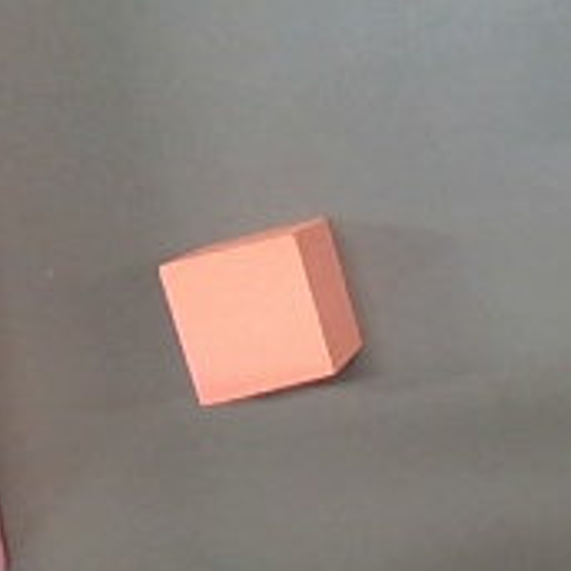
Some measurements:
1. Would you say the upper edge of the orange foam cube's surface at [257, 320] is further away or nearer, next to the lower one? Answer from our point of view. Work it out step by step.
Normal (right, down, forward): [-0.23, 0.15, -0.96]
Result: Nearer
